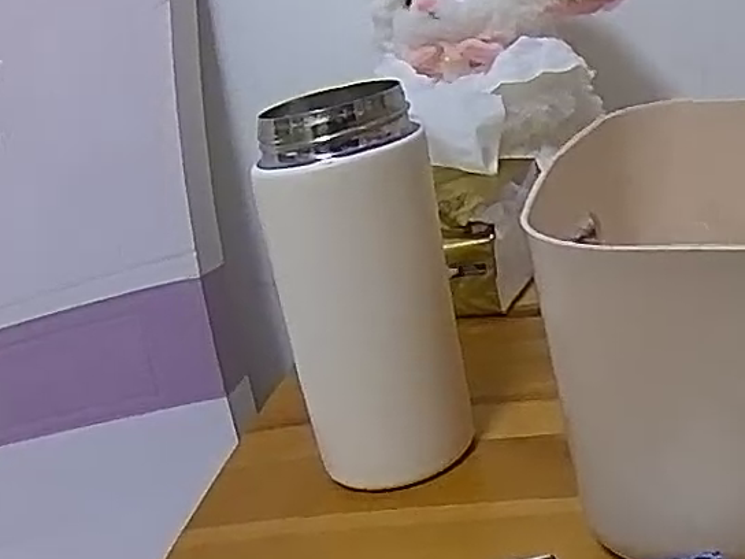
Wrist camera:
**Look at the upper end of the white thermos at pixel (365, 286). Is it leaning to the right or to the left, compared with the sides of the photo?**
to the left

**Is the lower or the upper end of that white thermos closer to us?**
the upper end

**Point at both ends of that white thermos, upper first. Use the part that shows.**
(325, 88) and (414, 484)

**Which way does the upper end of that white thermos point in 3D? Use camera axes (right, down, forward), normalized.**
(-0.23, -0.92, -0.32)

